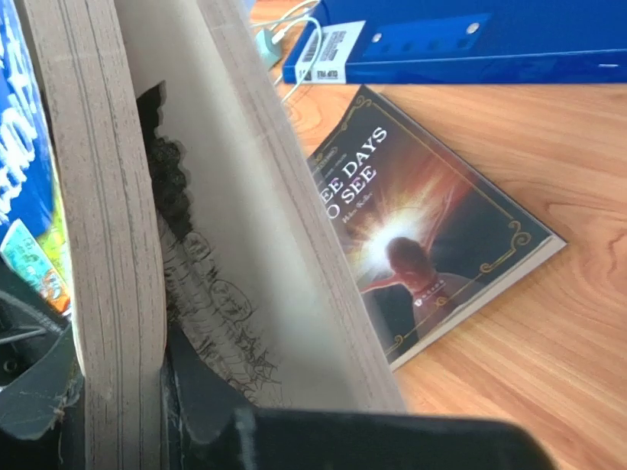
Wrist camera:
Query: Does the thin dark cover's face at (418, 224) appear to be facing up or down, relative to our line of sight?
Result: up
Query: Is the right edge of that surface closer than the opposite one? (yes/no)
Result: yes
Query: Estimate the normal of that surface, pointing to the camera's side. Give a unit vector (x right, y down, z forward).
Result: x=-0.67, y=-0.29, z=-0.69
